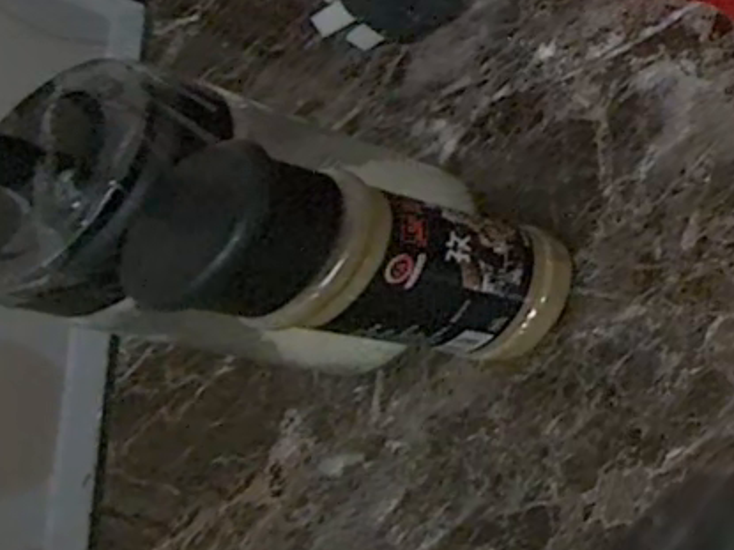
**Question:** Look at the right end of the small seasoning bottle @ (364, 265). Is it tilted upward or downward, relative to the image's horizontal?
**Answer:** Downward

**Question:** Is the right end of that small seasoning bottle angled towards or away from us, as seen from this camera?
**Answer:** Away from us

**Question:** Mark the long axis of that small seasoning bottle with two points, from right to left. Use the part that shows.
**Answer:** (562, 310) and (133, 213)

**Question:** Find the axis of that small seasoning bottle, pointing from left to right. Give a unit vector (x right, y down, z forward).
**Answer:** [0.78, 0.28, 0.57]

